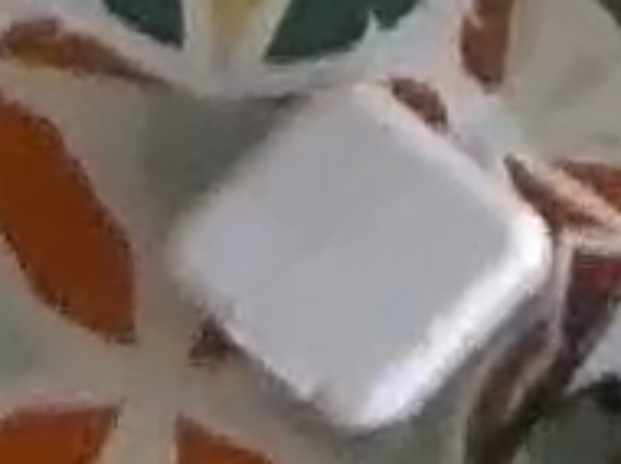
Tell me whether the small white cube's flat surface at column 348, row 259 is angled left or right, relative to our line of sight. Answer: Left.
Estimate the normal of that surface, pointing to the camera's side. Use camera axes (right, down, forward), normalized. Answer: (-0.16, -0.14, -0.98)
